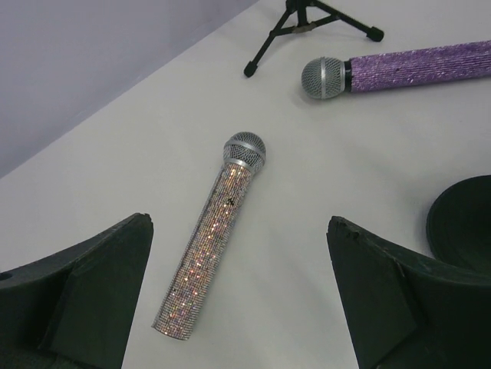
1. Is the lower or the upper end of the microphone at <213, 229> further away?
Upper.
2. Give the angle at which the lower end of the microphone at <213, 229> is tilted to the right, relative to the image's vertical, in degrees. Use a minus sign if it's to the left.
-22
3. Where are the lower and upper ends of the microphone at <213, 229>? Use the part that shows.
<169, 336> and <252, 133>
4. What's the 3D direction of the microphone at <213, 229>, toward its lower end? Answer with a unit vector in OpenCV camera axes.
x=-0.35, y=0.88, z=-0.32
